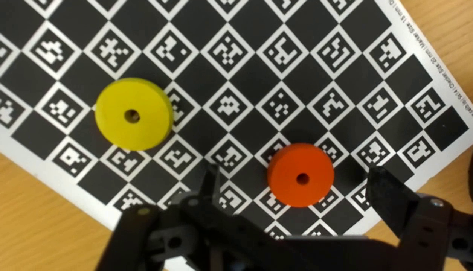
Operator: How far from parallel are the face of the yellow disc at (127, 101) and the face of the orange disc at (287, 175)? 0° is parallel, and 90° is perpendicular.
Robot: 1 degree
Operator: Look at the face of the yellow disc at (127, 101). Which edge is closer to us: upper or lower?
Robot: the upper edge
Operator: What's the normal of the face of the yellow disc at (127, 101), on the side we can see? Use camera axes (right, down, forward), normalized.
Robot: [0.04, 0.28, -0.96]
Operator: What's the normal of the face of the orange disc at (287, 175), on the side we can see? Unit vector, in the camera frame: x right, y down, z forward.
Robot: [0.02, 0.29, -0.96]
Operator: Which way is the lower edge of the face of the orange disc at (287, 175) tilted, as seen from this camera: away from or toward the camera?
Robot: away from the camera
